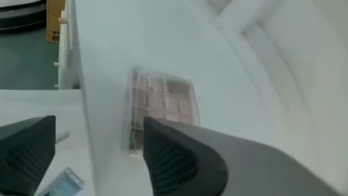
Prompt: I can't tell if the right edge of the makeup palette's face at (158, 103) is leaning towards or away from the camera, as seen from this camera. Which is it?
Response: Away from the camera.

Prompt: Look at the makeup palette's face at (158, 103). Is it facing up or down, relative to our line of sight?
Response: Up.

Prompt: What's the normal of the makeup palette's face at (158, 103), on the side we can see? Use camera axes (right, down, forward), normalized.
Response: [0.62, -0.34, -0.71]

